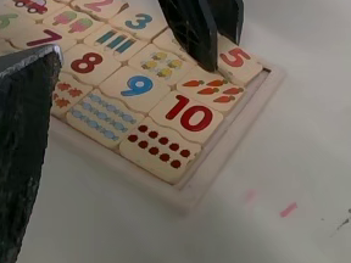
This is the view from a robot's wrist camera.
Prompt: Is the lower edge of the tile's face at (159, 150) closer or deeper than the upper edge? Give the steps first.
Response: Normal (right, down, forward): x=0.08, y=-0.64, z=-0.76
Result: Closer.

